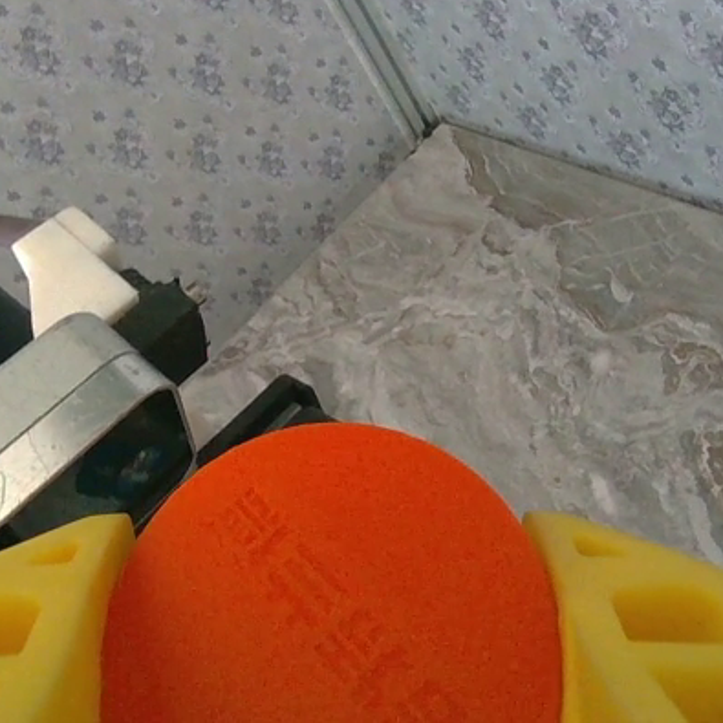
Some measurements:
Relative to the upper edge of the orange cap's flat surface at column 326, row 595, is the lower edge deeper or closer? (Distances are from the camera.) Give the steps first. Normal (right, down, forward): x=0.02, y=-0.45, z=-0.89
Result: closer
